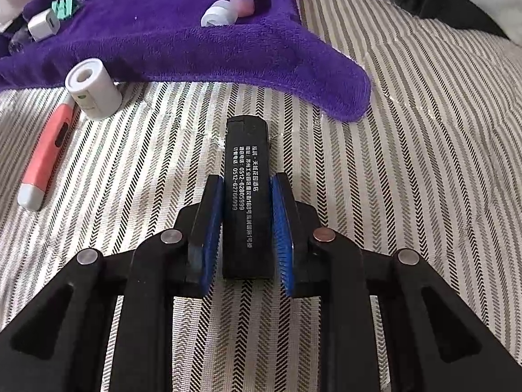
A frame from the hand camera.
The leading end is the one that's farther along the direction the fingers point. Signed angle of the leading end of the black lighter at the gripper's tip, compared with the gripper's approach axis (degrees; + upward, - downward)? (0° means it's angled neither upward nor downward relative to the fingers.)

38

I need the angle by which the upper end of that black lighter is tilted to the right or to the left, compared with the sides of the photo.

1 degree to the left.

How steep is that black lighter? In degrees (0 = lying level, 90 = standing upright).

3 degrees.

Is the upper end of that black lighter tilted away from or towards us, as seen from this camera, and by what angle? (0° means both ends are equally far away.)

22 degrees away from us.

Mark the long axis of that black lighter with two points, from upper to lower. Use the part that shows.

(246, 115) and (247, 279)

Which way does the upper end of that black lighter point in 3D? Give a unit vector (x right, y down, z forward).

x=-0.03, y=-0.94, z=0.34

